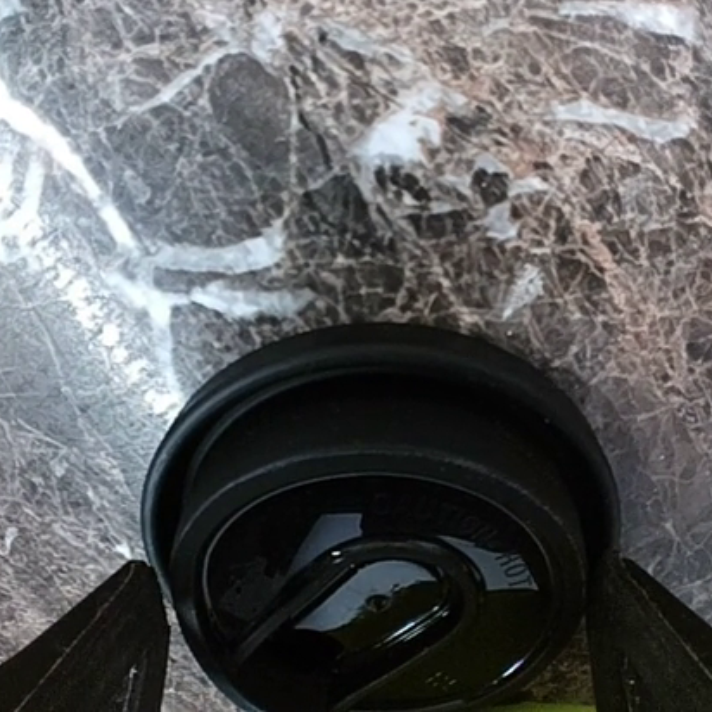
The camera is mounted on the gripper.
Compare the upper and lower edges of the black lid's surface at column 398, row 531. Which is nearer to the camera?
The upper edge.
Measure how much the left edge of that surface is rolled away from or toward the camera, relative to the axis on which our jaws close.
Away from the camera by 1°.
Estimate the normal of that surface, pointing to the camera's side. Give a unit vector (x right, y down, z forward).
(-0.05, 0.39, -0.92)
